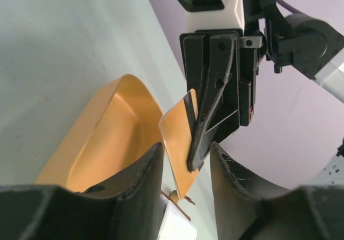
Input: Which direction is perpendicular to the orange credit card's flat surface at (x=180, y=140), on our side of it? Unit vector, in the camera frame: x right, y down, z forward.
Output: x=0.81, y=0.09, z=-0.57
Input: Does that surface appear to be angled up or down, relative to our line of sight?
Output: Down
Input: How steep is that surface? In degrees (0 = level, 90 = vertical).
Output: 26°
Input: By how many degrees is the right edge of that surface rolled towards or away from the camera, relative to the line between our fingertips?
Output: 59° away
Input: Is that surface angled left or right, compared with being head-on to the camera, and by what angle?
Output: 58° right
